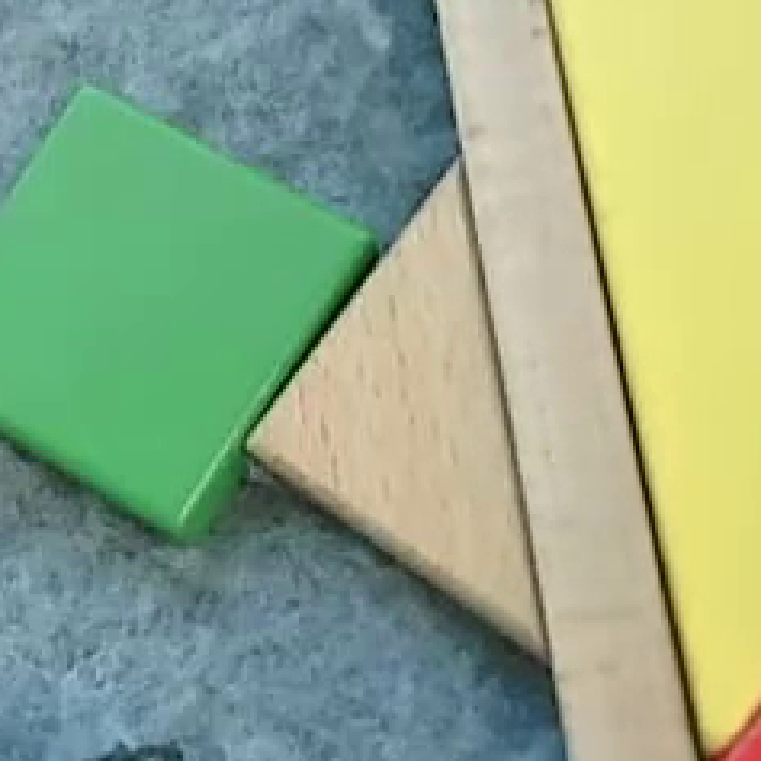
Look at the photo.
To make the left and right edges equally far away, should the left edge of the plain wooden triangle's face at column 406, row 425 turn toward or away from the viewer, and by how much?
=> turn it 5 degrees toward the viewer
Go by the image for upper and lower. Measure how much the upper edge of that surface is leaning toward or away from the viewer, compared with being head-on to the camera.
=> 14 degrees away
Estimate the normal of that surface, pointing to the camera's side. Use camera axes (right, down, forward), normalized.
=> x=-0.10, y=-0.28, z=-0.96
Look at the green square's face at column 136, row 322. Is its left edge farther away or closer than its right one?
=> farther away
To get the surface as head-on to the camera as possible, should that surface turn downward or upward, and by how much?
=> turn it 21 degrees down
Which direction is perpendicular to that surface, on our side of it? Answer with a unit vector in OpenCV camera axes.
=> x=-0.08, y=-0.31, z=-0.95
